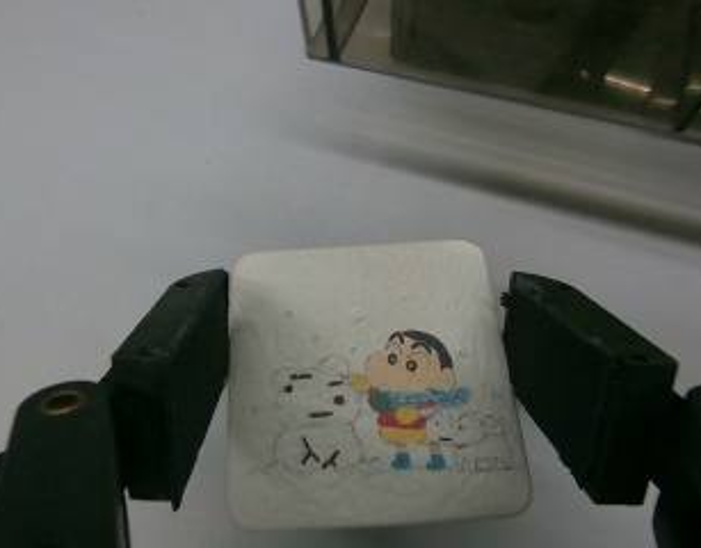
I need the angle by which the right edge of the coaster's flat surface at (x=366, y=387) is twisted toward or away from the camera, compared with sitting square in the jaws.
4 deg toward the camera

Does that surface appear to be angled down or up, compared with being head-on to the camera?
up

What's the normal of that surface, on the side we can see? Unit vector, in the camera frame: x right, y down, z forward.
(-0.01, -0.42, -0.91)

